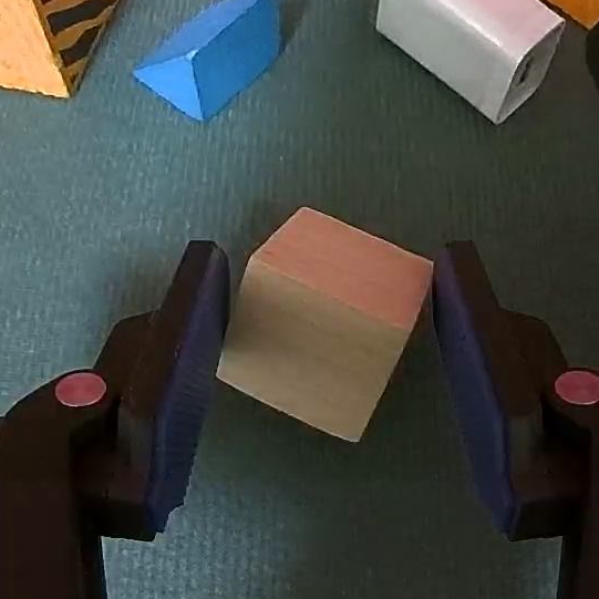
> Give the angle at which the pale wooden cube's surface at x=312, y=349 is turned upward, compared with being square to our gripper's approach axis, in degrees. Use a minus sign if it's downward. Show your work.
Normal (right, down, forward): [-0.39, 0.52, -0.76]
Fingers: [0.04, -0.55, 0.83]
Result: -1
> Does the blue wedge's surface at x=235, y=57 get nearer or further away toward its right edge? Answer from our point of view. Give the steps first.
Normal (right, down, forward): [0.77, 0.59, -0.25]
Result: further away
